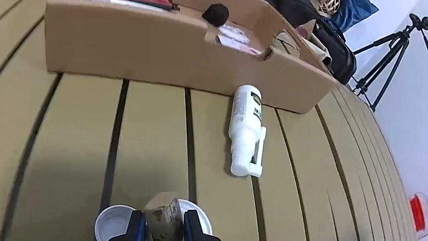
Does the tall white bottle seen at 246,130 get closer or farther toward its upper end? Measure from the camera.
Farther

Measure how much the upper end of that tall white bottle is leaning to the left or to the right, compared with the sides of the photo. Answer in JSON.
{"direction": "none", "degrees": 0}

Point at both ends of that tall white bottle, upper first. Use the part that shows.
245,85 and 245,176

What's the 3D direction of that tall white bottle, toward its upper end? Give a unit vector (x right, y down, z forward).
x=0.08, y=-0.81, z=0.58

